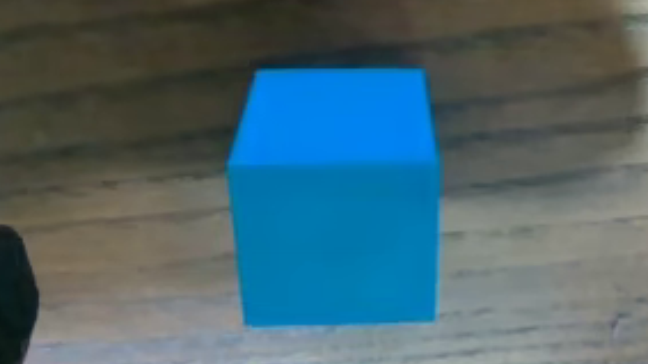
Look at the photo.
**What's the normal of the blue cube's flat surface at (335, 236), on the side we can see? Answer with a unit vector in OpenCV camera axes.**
x=-0.03, y=0.48, z=-0.87

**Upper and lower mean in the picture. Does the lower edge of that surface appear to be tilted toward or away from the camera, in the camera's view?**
Away

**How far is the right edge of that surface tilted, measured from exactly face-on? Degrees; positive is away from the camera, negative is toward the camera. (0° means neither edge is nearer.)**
-1

